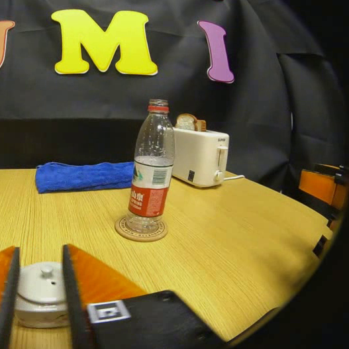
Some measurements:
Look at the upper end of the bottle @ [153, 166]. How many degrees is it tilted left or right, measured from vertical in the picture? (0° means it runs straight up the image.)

7° right

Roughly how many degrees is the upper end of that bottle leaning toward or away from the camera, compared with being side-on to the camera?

12° toward

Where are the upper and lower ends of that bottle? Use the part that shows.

[157, 99] and [140, 233]

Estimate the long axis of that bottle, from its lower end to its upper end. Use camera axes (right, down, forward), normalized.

(0.14, -0.97, -0.21)

